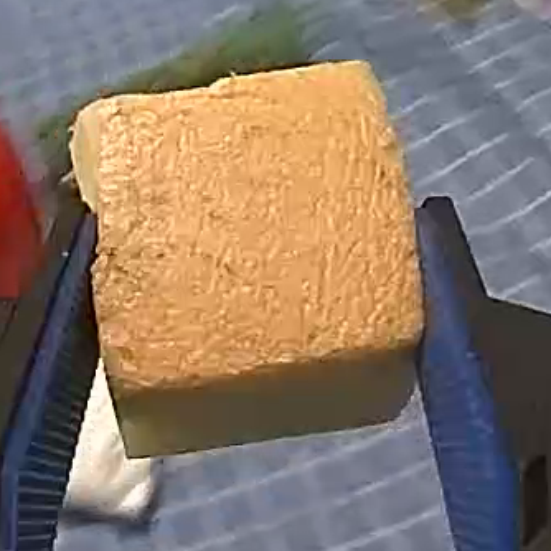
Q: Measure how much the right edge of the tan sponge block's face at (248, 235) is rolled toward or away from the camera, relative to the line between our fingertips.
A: Toward by 1 degree.
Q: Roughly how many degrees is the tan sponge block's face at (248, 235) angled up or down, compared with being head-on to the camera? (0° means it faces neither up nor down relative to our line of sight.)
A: Up by 22 degrees.
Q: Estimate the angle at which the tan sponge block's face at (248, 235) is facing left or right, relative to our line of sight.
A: 0 degrees.
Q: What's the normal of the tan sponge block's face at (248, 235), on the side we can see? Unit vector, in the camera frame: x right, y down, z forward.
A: x=0.02, y=-0.34, z=-0.94
